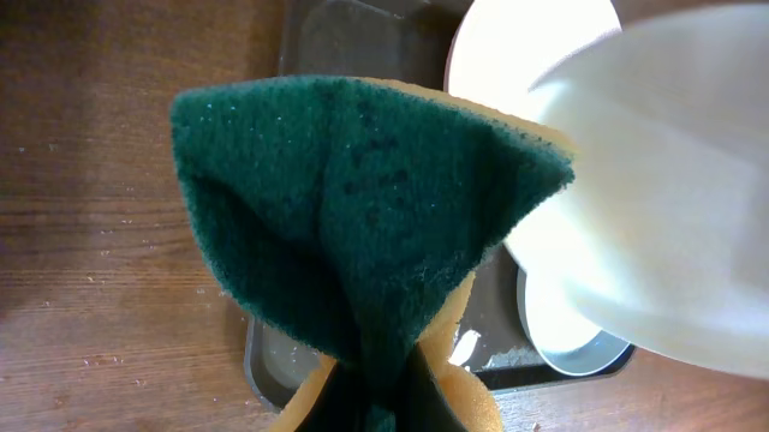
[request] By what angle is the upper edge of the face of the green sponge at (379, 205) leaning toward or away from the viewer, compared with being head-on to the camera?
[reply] 0°
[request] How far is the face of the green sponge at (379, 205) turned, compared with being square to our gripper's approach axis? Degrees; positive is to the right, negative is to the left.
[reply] -2
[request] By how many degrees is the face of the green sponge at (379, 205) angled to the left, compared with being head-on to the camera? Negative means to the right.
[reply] 3
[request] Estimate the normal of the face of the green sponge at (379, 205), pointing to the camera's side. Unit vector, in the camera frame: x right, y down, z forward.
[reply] (-0.04, 0.03, -1.00)
